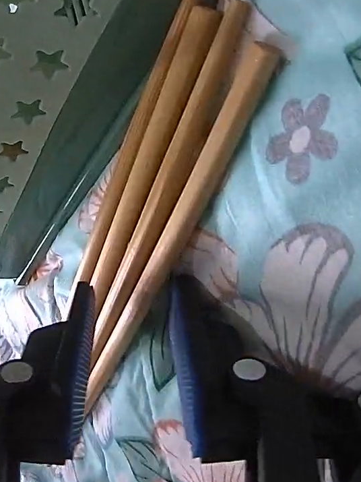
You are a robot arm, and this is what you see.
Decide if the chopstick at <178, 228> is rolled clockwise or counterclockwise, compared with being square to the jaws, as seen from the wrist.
clockwise
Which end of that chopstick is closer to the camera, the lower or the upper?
the upper end
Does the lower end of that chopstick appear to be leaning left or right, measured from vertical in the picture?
left
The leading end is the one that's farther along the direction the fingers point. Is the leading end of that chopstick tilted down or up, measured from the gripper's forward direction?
down
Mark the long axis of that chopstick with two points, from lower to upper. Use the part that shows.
<81, 408> and <267, 43>
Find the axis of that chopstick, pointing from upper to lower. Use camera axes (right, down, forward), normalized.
[-0.39, 0.74, 0.54]
